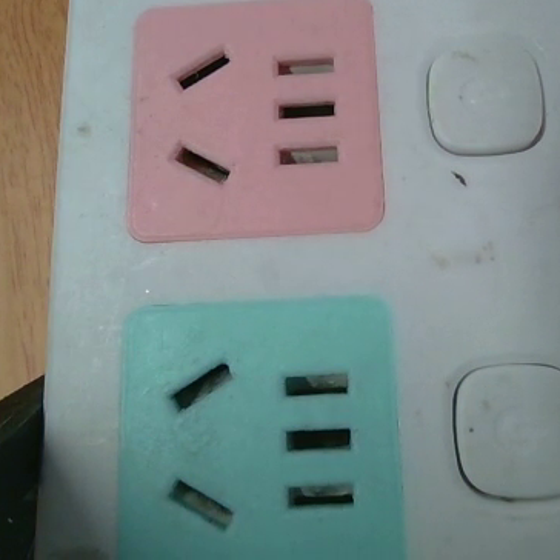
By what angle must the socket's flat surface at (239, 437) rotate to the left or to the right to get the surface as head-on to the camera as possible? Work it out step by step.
Normal (right, down, forward): x=-0.17, y=-0.07, z=-0.98
Result: Turn it right by 13 deg.
